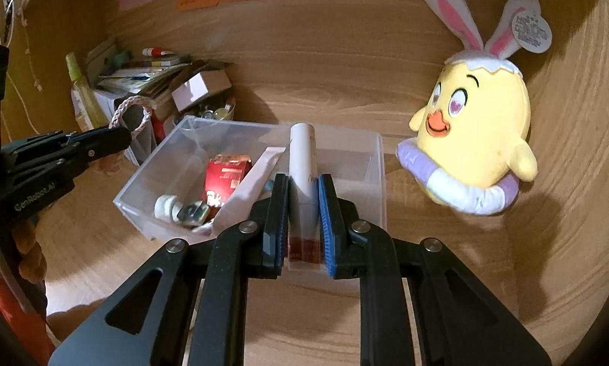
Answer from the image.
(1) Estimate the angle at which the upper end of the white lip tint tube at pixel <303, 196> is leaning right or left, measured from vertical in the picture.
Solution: Left by 1°.
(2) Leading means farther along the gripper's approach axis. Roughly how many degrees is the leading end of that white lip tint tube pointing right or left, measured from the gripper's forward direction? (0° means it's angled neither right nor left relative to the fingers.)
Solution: 0°.
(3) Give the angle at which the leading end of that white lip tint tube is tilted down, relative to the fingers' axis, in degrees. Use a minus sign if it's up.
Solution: -34
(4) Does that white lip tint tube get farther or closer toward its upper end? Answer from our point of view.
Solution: Farther.
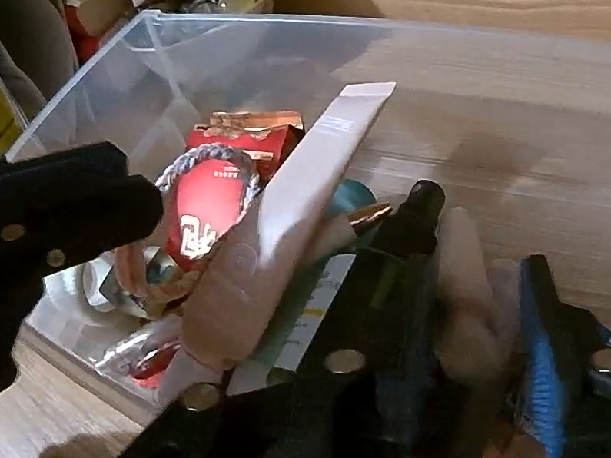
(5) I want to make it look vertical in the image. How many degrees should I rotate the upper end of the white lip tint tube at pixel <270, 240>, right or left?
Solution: Turn it left by 31°.
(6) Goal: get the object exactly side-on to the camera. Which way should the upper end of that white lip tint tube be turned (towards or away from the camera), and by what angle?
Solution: Turn it towards the camera by 1°.
